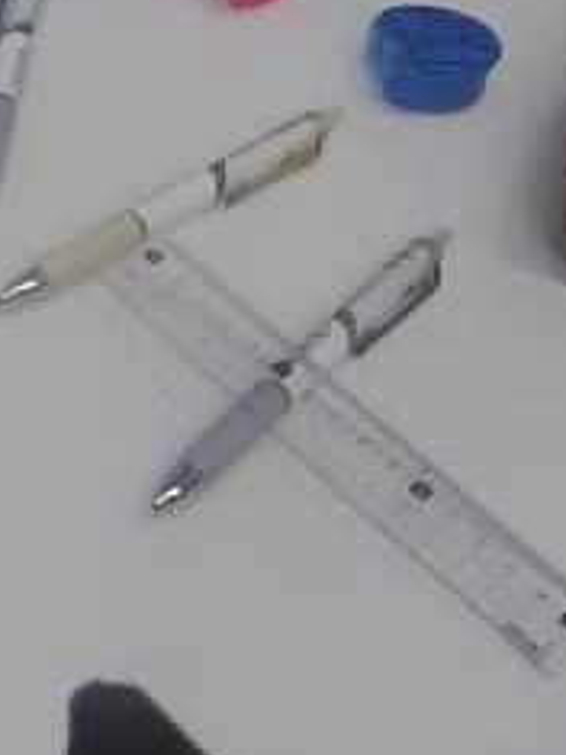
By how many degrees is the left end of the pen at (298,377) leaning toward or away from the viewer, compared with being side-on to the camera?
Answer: 41° toward
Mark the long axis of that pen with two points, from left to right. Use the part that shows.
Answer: (152,505) and (453,241)
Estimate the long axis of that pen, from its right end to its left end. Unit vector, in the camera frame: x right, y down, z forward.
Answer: [-0.56, 0.52, -0.64]
